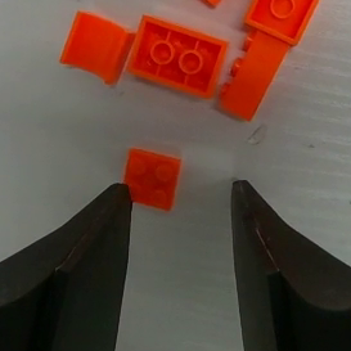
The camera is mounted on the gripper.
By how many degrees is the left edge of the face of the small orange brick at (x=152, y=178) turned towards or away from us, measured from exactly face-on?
Away from us by 15 degrees
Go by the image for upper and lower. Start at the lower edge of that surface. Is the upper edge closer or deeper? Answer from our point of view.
Closer
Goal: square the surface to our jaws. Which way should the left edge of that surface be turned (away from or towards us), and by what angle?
Turn it towards us by 9 degrees
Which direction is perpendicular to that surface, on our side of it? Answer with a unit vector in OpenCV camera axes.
[-0.21, 0.21, -0.96]
